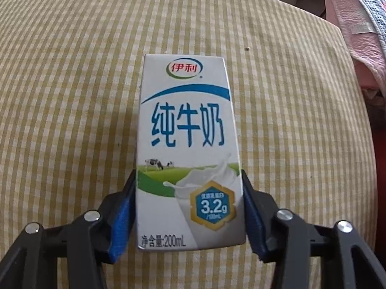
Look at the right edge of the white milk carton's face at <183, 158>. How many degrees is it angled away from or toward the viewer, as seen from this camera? away from the viewer by 5°
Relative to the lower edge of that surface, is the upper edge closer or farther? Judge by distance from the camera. farther
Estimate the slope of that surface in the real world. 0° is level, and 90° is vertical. 6°
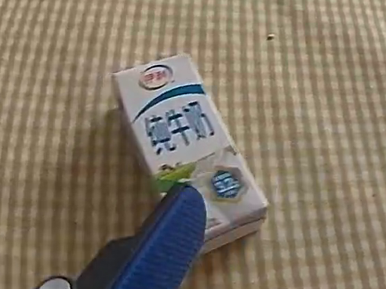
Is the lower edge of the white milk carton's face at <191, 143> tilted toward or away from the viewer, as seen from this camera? toward the viewer
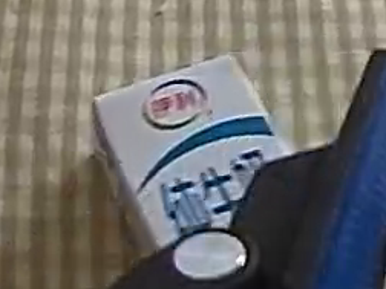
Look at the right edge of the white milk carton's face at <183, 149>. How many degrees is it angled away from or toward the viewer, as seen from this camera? away from the viewer by 3°
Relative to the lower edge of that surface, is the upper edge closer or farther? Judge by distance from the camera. farther
